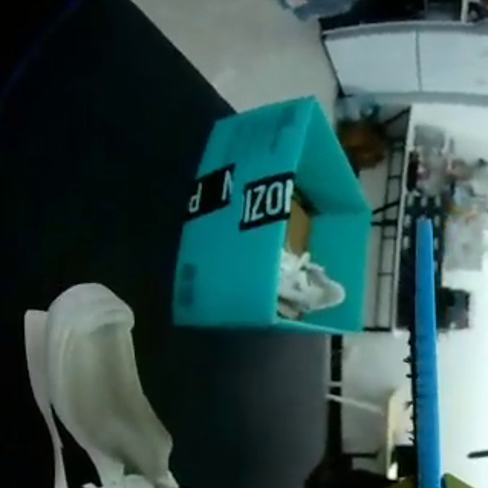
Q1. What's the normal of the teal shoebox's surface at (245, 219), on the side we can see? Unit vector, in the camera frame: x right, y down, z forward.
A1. (-0.56, -0.27, -0.78)

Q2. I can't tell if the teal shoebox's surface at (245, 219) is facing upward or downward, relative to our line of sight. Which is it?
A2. up

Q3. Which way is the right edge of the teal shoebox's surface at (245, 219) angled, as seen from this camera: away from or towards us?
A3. towards

